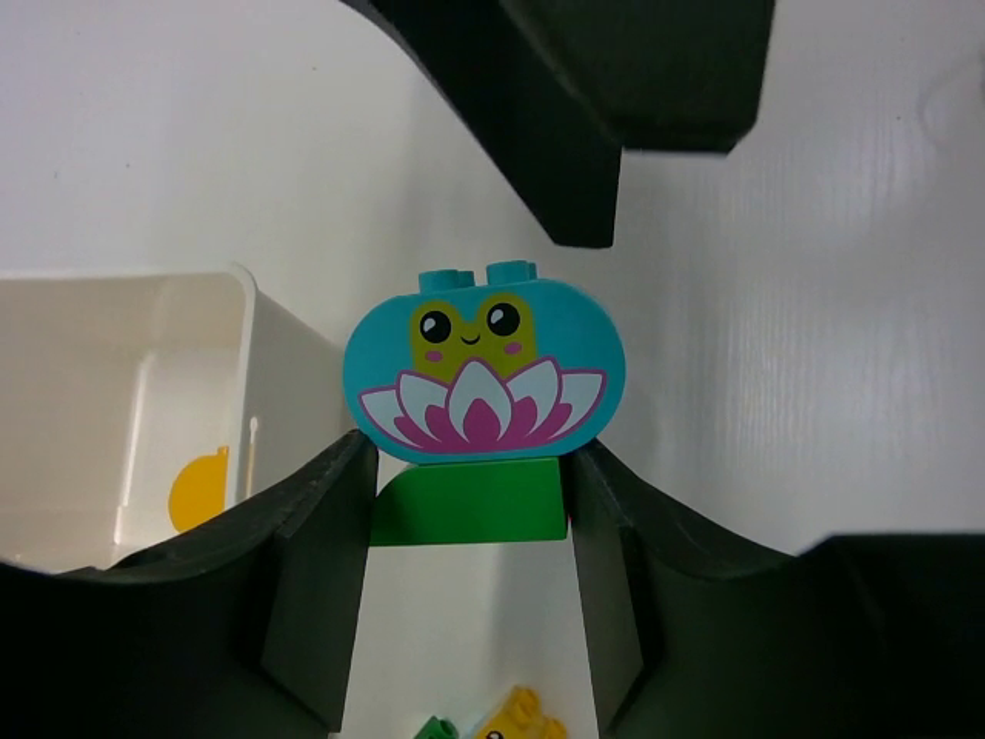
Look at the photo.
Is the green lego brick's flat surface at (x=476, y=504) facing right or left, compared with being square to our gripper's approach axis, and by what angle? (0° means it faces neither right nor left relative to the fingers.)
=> left by 11 degrees
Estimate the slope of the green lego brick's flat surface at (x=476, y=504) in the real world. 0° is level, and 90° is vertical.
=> 19 degrees
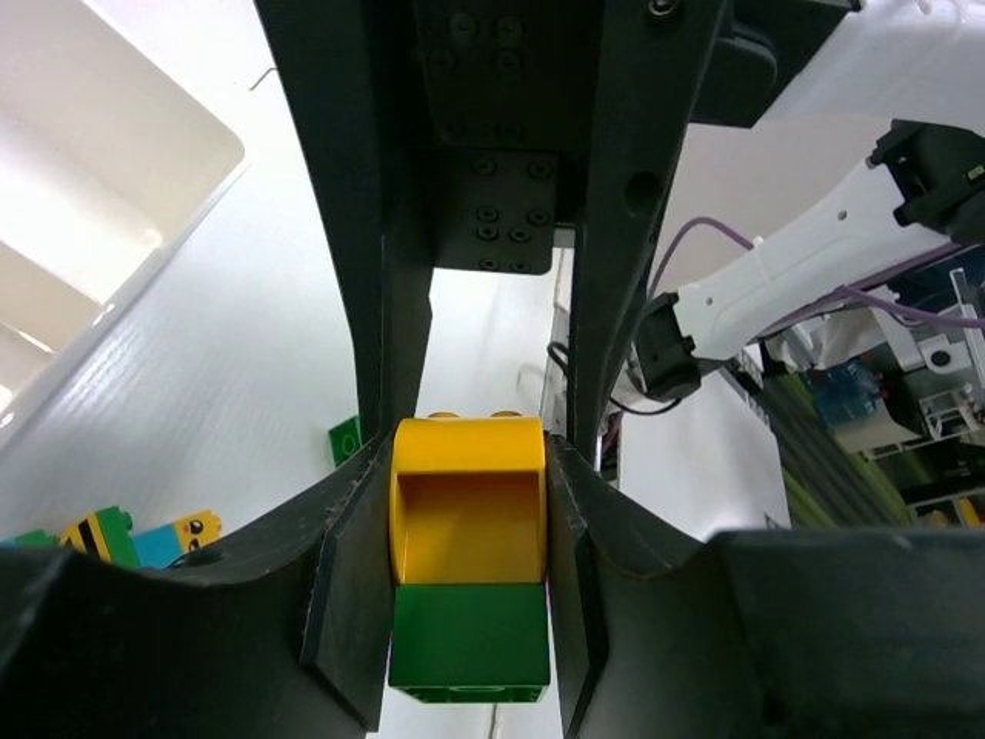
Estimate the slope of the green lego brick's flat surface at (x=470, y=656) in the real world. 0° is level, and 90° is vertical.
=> 53 degrees
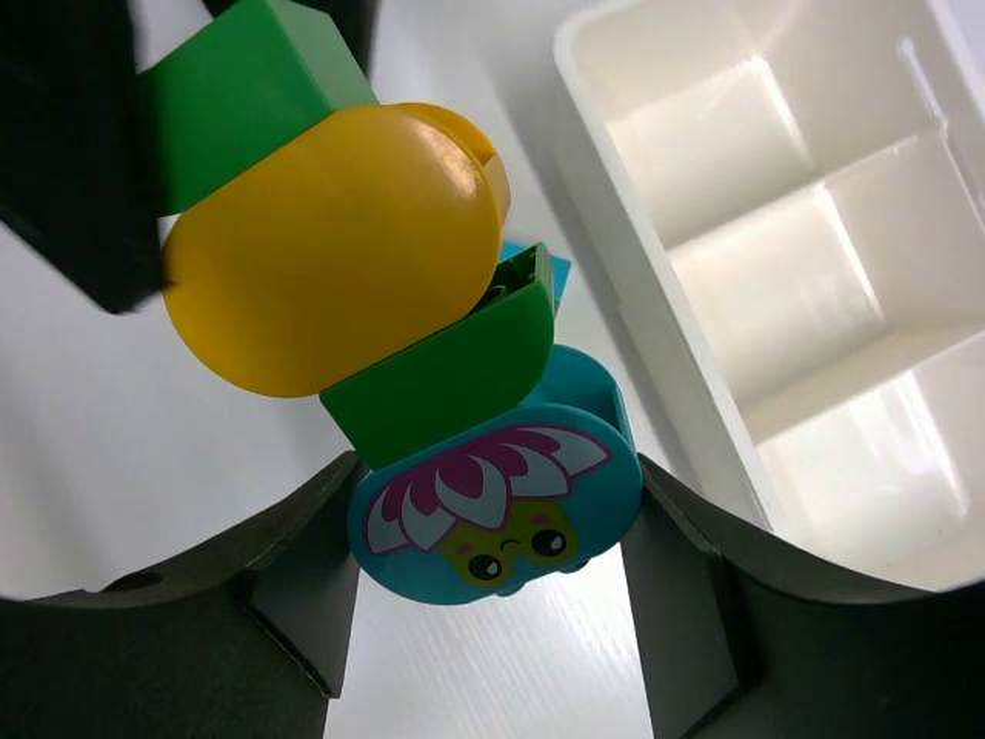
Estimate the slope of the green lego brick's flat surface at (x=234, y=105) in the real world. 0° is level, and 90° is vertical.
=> 24 degrees
